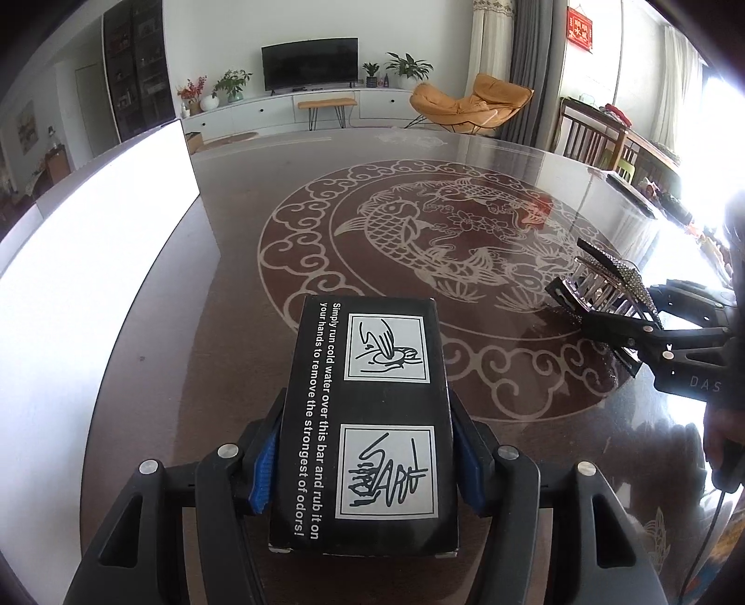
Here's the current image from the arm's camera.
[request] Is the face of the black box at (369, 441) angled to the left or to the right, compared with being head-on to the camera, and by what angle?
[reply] Right by 2 deg
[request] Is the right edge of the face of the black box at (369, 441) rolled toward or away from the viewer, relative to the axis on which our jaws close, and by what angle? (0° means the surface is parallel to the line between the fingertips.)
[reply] 0 deg
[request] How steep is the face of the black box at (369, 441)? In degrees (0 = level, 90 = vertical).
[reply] 1 deg
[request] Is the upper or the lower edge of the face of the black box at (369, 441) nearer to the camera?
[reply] Lower
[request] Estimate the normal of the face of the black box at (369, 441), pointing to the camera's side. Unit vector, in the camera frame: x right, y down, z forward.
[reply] (0.03, -0.67, -0.74)
